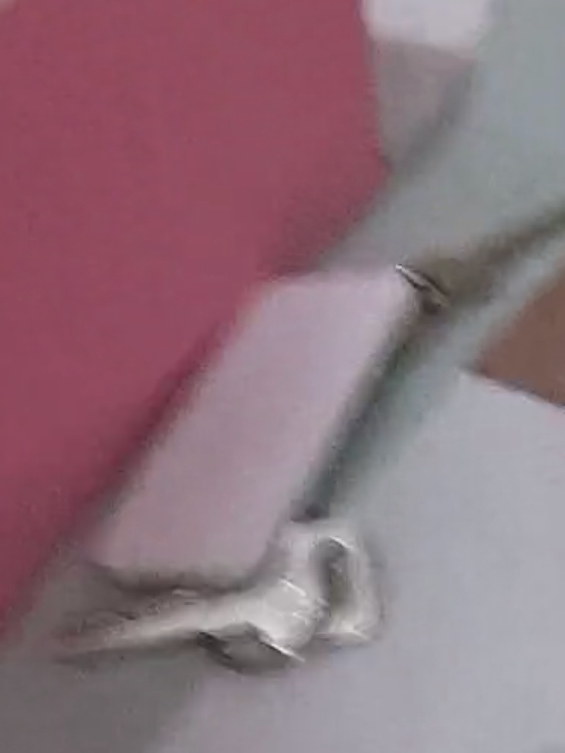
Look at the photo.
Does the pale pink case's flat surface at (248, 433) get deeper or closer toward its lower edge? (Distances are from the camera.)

closer

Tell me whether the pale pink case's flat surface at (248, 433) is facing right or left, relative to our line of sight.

left

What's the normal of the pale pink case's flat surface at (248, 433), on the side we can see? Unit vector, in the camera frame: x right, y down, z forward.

(-0.32, -0.68, -0.66)

